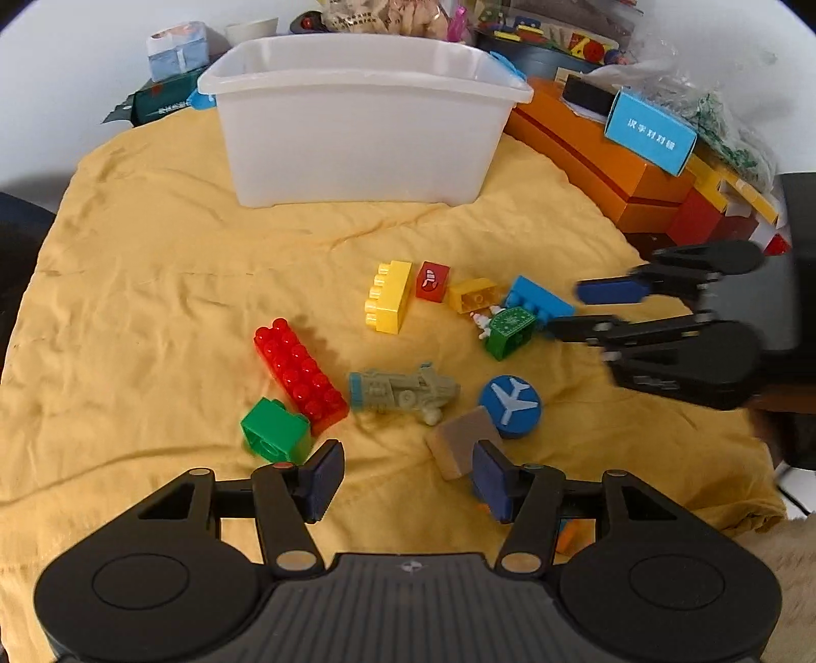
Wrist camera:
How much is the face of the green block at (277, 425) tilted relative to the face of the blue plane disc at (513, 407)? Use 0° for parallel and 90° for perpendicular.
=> 6 degrees
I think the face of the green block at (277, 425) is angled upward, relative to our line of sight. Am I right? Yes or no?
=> yes
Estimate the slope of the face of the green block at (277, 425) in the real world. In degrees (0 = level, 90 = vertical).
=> 5 degrees
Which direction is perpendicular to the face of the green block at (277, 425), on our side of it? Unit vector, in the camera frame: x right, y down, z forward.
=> (0.16, -0.64, -0.75)
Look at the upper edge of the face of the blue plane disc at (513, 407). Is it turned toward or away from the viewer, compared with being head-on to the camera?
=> away
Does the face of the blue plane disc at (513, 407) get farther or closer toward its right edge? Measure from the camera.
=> farther
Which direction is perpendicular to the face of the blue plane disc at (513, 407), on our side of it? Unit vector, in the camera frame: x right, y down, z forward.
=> (0.08, -0.59, -0.80)
